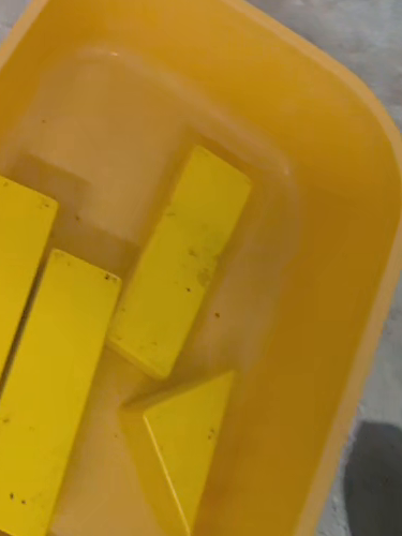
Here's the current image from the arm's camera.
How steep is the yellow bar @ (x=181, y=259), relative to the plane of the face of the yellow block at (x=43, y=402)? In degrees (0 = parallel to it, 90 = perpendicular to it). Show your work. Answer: Ends: lower (x=135, y=365); upper (x=224, y=158)
Axis, upper to lower (right, down, forward): (-0.41, 0.86, -0.31)
Other normal: (0.31, -0.17, -0.94)
Result: 1 degree
